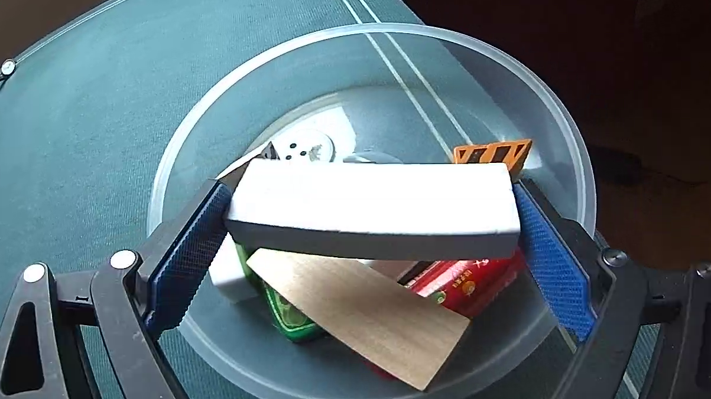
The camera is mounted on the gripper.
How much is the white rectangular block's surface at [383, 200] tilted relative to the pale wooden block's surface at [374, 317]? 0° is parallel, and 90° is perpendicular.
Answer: 8 degrees.
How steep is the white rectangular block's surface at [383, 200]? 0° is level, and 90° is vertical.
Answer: 9 degrees.
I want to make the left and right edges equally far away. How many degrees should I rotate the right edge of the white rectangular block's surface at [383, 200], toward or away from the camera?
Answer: Turn it 3 degrees away from the camera.
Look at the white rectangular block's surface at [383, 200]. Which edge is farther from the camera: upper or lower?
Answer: Upper.
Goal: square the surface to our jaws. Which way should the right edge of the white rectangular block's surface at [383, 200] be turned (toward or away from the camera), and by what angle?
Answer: Turn it 4 degrees away from the camera.
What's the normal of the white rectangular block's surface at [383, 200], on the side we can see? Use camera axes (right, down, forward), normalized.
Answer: x=-0.09, y=-0.59, z=-0.80
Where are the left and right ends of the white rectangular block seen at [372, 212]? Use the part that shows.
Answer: [226, 201] and [519, 209]
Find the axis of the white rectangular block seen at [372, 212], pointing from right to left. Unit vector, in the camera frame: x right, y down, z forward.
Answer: x=-0.99, y=-0.03, z=0.14
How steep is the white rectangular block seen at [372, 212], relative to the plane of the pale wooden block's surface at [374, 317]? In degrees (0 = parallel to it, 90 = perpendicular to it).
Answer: 8 degrees.
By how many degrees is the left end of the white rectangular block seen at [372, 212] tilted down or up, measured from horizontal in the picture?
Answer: 1 degree up.
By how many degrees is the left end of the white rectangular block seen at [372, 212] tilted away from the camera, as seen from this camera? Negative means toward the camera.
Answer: 6
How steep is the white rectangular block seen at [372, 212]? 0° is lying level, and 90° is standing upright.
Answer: 3 degrees.
